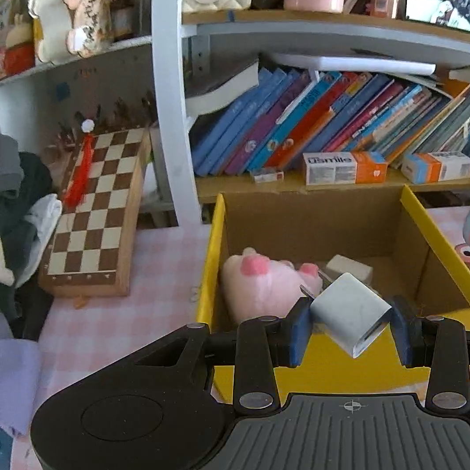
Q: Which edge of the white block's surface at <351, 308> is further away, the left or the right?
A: left
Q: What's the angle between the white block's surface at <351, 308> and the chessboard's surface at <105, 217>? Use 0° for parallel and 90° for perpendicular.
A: 21 degrees
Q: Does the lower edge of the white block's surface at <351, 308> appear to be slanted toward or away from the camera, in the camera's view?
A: toward
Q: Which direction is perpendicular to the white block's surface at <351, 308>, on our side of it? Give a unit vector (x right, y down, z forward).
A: (-0.41, -0.59, -0.70)
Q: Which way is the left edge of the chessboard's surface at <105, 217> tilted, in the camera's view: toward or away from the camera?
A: away
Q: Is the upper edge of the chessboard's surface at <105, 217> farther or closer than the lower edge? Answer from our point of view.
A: farther
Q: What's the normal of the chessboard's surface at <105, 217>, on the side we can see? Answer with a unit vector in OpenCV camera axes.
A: (-0.12, -0.47, -0.87)
